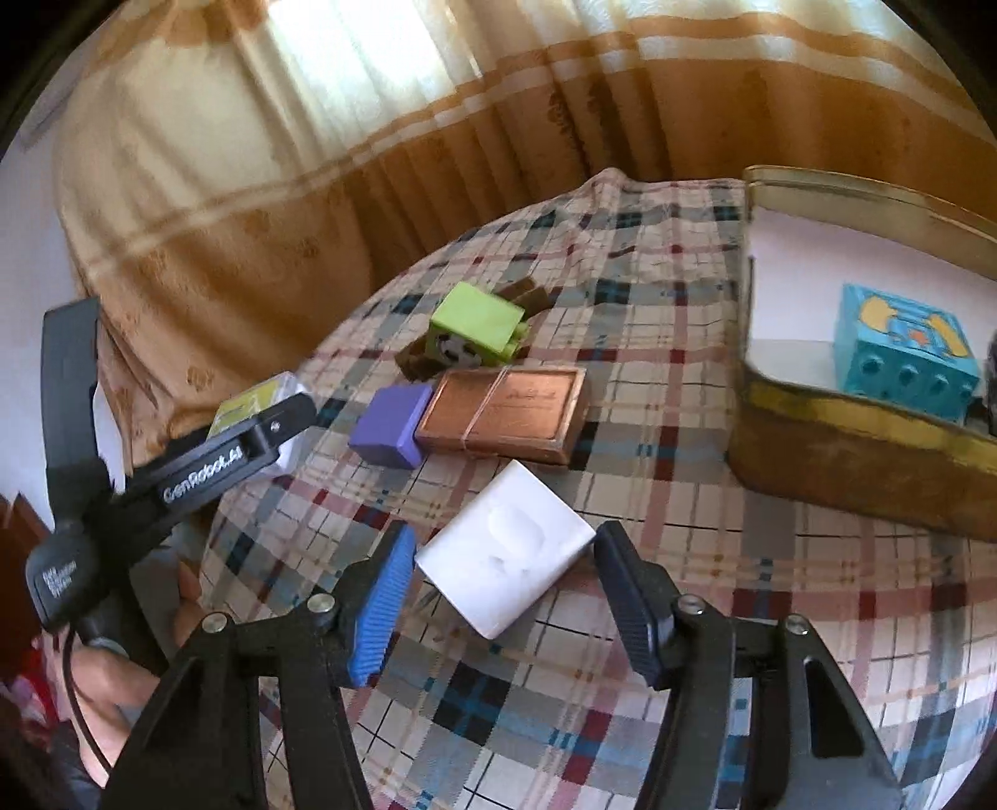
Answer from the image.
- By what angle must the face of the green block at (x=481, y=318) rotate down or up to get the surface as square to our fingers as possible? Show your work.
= Normal (right, down, forward): (0.21, -0.38, -0.90)
Fingers: (0.01, -0.19, 0.98)
Result: Turn it down by 34 degrees.
